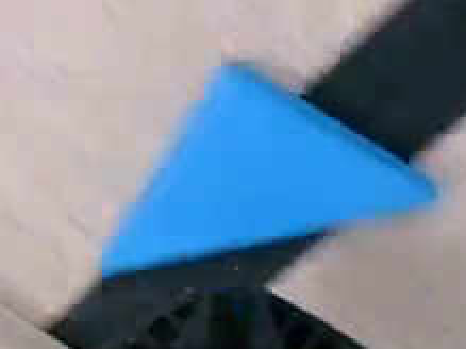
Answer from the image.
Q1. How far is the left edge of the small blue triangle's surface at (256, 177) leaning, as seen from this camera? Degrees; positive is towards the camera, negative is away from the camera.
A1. -7

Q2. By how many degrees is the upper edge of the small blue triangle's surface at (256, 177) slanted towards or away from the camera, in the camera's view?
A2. Towards by 24 degrees.

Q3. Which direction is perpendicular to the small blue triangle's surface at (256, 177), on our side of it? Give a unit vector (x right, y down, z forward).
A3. [-0.13, 0.40, -0.91]

